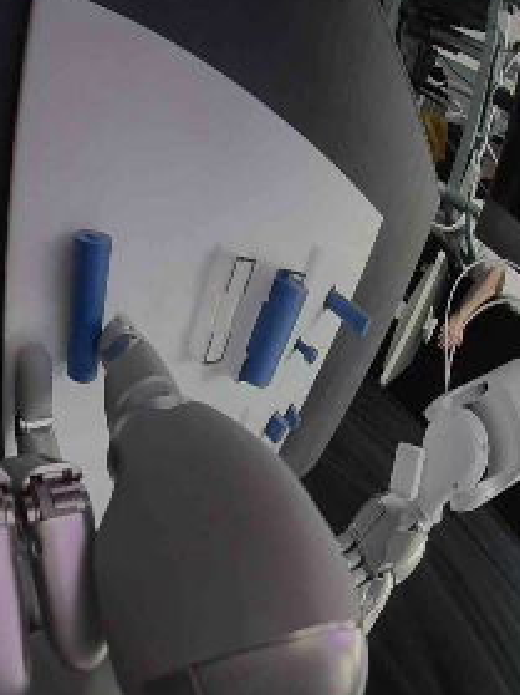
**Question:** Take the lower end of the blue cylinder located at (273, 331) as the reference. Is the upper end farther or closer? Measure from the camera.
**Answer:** Closer.

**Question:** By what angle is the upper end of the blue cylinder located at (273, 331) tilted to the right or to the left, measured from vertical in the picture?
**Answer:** Right by 22°.

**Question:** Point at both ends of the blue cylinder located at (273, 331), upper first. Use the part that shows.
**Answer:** (295, 275) and (250, 386)

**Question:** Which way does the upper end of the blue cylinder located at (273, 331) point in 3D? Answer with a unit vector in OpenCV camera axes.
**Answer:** [0.44, -0.85, -0.29]

